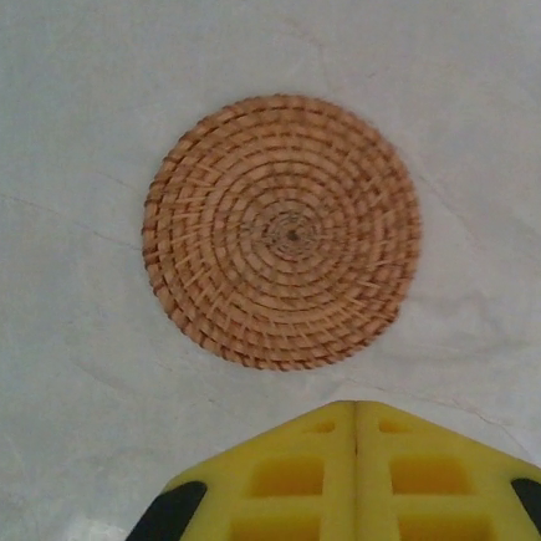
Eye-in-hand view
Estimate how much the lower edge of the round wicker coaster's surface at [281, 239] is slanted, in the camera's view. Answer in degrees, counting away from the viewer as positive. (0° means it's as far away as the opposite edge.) 0
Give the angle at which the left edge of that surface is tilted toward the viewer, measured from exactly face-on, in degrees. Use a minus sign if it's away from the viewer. 1
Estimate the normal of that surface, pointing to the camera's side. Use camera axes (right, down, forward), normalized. x=-0.01, y=0.07, z=-1.00
